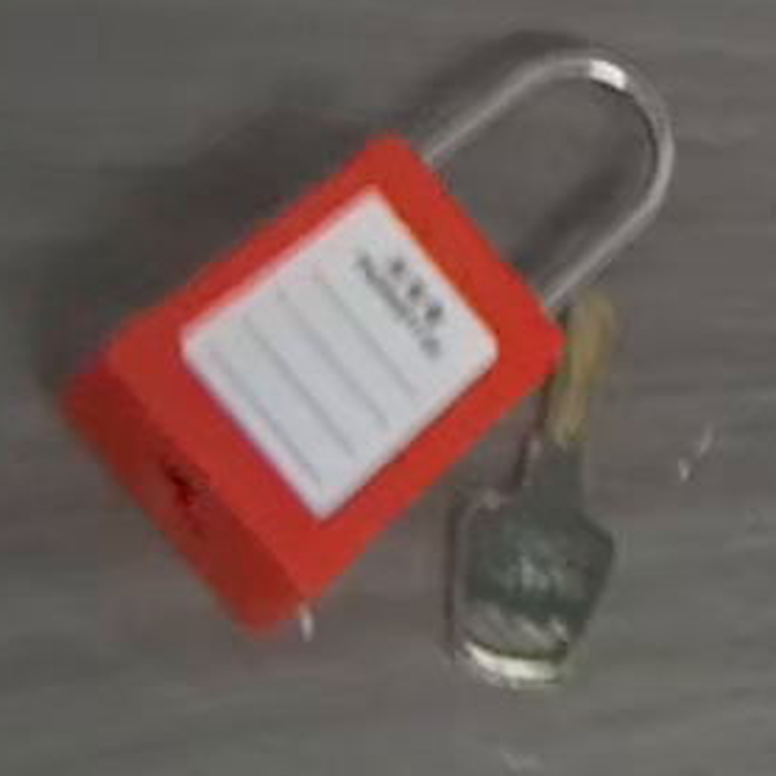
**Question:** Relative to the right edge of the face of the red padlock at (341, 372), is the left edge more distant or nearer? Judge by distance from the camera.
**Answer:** nearer

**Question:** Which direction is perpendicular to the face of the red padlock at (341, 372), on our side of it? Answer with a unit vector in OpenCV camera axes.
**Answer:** [0.33, -0.27, -0.90]

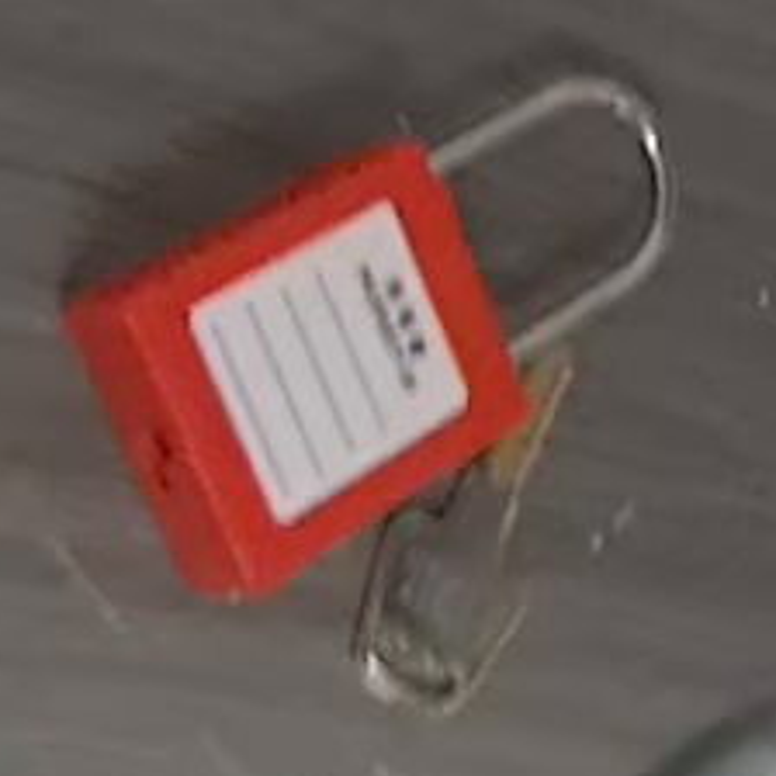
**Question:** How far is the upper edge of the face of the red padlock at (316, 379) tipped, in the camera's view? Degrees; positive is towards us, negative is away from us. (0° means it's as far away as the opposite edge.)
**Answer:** -1

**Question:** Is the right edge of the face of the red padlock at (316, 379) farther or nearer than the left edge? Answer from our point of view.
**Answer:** farther

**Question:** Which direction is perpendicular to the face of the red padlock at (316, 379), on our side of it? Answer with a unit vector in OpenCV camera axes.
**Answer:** [0.48, -0.01, -0.88]

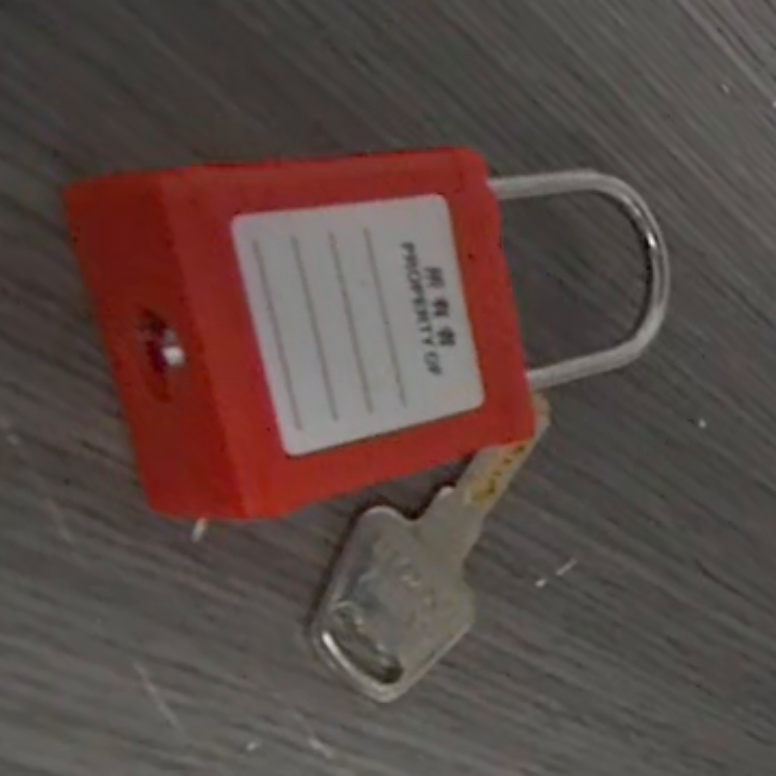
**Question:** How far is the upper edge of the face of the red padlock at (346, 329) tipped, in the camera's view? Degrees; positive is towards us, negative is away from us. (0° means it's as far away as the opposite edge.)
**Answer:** -3

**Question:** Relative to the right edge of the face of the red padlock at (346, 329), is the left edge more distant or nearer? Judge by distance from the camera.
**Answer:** nearer

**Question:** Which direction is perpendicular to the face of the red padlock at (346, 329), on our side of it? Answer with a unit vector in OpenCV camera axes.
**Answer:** [0.60, -0.02, -0.80]

